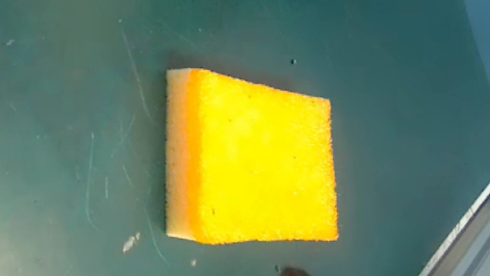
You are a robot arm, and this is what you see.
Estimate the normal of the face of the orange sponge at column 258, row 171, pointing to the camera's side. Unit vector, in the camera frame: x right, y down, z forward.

(0.84, -0.01, -0.55)

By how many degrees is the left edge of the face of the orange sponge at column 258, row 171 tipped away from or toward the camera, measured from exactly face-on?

58° toward the camera

